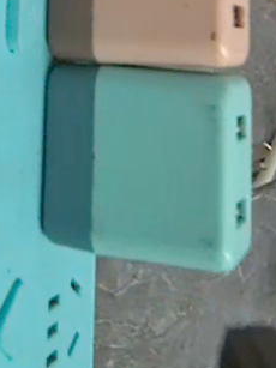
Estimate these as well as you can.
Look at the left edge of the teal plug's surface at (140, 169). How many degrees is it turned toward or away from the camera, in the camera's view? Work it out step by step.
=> Normal (right, down, forward): (-0.15, 0.16, -0.97)
Result: 9 deg away from the camera
